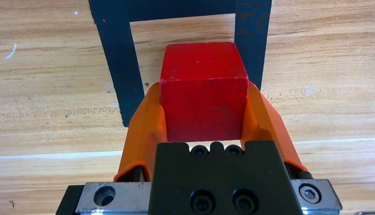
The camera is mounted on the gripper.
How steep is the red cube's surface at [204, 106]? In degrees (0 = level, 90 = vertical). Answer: 1°
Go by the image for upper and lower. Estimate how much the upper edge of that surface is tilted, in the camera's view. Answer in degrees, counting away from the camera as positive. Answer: -40
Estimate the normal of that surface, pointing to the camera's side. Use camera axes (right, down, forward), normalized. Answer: [0.00, 0.65, -0.76]
